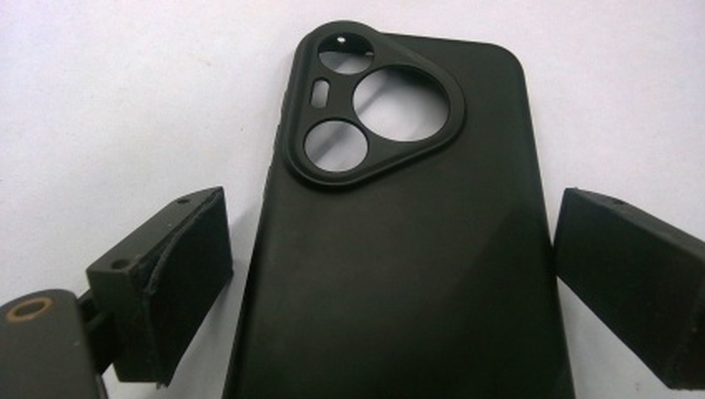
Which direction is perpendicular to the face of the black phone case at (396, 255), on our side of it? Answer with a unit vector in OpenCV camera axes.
[0.04, -0.38, -0.92]
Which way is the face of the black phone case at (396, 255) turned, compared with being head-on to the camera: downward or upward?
upward
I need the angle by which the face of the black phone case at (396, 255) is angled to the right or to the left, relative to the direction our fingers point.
3° to the right
